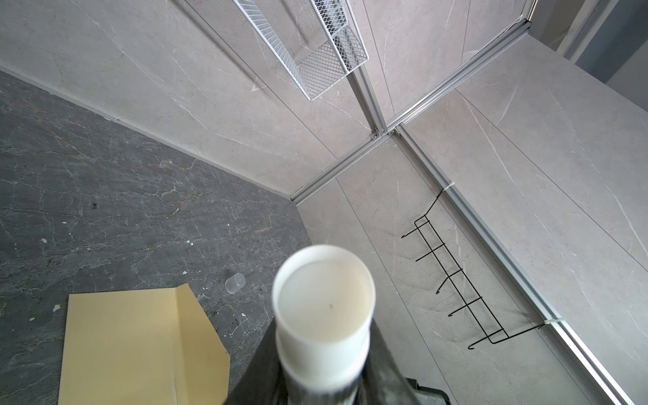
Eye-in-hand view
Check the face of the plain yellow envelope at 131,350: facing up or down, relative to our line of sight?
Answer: up
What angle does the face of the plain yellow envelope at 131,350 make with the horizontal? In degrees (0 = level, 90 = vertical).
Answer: 0 degrees
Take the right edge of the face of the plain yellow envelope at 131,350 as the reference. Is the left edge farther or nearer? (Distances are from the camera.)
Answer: nearer
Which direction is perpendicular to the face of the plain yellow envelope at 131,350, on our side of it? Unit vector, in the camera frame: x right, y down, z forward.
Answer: [0.80, -0.54, -0.25]
